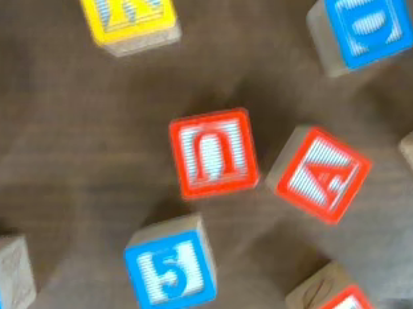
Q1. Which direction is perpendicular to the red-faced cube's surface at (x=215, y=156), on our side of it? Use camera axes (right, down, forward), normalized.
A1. x=-0.05, y=0.08, z=-1.00

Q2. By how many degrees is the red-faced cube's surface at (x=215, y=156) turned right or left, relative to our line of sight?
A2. 2 degrees left

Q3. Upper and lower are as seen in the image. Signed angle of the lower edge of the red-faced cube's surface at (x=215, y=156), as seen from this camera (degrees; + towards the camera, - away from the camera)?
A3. -5

